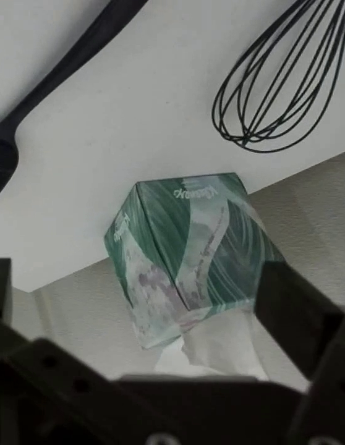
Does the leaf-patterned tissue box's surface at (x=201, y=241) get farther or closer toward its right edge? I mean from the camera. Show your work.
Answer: Normal (right, down, forward): (0.33, -0.47, -0.82)
Result: farther
